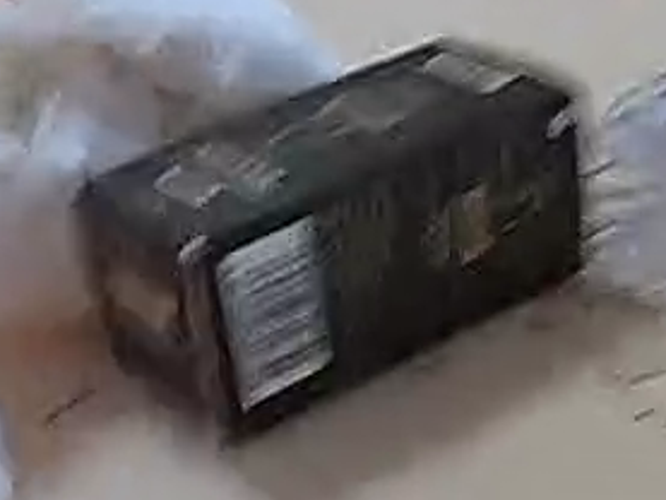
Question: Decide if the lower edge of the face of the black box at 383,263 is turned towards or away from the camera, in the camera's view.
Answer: Away from the camera

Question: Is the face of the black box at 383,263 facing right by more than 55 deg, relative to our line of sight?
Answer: No

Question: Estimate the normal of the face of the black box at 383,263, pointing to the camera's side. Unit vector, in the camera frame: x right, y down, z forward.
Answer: [0.56, 0.29, -0.78]

